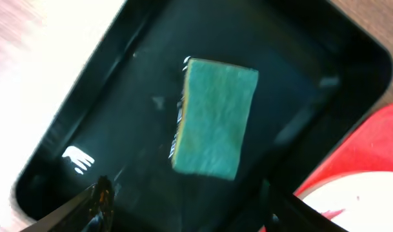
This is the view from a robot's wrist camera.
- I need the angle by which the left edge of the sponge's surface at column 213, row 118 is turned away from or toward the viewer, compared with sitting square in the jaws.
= 3° away.
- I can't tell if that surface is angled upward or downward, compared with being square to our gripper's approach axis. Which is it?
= Up.
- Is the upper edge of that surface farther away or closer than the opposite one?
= Closer.
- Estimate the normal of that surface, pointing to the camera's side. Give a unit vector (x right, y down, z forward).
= (-0.01, 0.19, -0.98)
